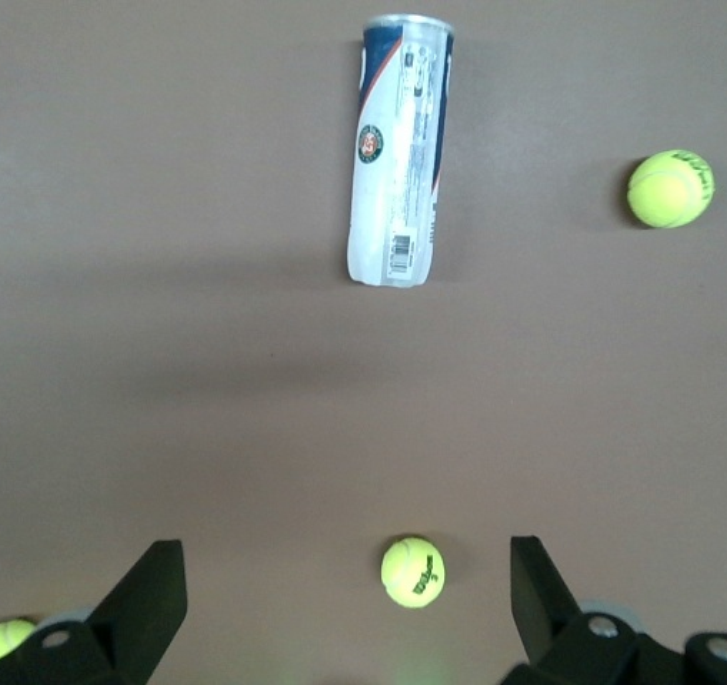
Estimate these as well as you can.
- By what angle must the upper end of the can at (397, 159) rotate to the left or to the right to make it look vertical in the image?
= turn it left by 5°
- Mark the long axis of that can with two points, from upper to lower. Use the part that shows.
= (409, 14) and (387, 286)
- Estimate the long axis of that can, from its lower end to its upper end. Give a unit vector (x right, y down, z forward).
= (0.07, -0.96, -0.28)
